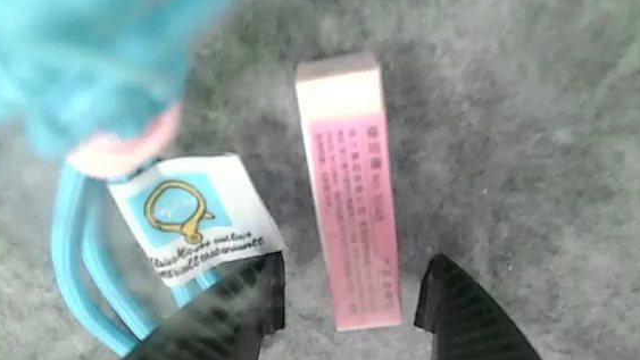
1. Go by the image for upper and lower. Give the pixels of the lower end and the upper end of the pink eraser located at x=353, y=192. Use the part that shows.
x=370, y=328 and x=336, y=56
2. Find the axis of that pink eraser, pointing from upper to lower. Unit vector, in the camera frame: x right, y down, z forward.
x=0.14, y=0.89, z=0.43
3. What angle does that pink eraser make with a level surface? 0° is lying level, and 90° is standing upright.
1 deg
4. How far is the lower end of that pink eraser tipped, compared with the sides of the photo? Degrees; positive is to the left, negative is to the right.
-7
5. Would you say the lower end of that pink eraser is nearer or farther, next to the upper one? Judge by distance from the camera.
Farther
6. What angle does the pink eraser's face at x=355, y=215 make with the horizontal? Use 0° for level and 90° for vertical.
2 deg
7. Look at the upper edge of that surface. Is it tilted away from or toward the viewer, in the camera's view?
Toward
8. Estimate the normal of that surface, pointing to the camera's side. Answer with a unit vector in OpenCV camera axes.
x=-0.01, y=0.44, z=-0.90
